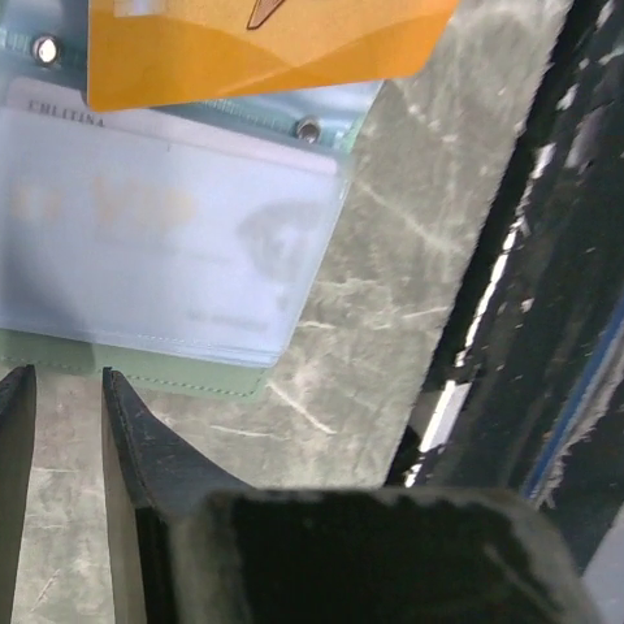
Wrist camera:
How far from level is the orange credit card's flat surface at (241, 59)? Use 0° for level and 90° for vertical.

18 degrees.

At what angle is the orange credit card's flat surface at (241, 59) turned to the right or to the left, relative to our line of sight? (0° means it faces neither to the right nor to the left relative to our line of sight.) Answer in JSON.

{"direction": "right", "degrees": 25}

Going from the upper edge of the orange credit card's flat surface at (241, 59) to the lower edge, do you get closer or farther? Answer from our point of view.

Farther.

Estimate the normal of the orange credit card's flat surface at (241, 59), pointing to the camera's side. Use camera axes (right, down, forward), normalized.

x=0.45, y=0.64, z=-0.62

